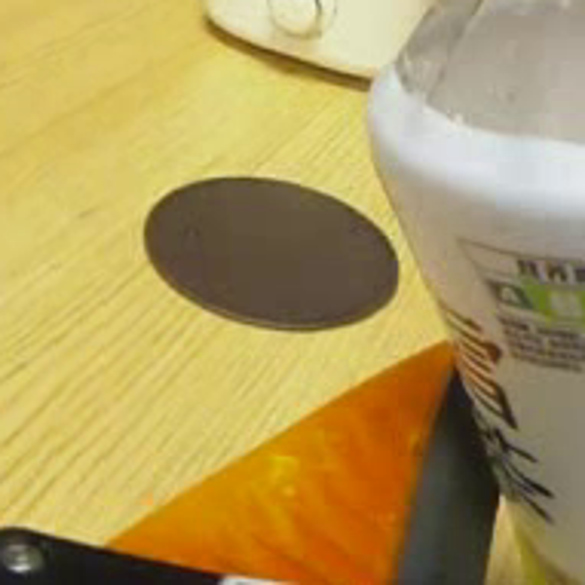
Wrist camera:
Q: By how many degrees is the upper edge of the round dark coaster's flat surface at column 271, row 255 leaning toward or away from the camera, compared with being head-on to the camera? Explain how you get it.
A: Normal (right, down, forward): [0.14, -0.68, -0.72]
Result: 46 degrees away from the camera
